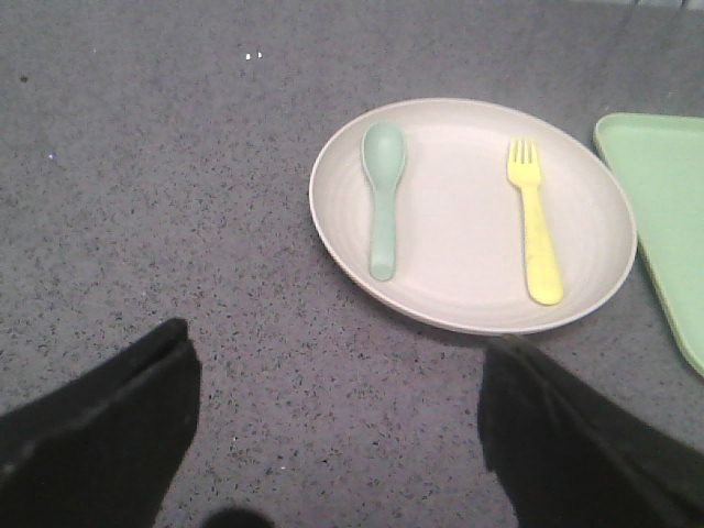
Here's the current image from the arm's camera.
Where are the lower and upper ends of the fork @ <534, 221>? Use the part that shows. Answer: <550, 304> and <518, 138>
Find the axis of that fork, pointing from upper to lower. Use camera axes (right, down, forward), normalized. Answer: [-0.08, 0.78, -0.62]
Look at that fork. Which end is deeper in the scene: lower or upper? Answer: upper
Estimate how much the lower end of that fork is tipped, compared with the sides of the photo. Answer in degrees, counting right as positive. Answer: 11
